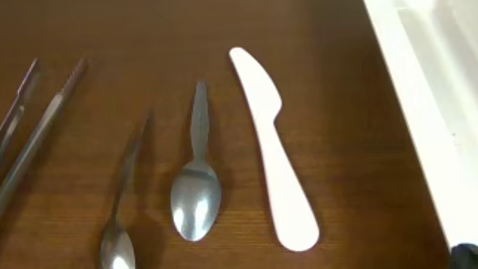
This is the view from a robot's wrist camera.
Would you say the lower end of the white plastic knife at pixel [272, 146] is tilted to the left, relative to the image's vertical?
No

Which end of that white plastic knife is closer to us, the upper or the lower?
The lower end

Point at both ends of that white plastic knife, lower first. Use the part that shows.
[298, 252] and [247, 44]

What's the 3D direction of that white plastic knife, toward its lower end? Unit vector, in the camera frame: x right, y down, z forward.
[0.14, 0.73, -0.67]

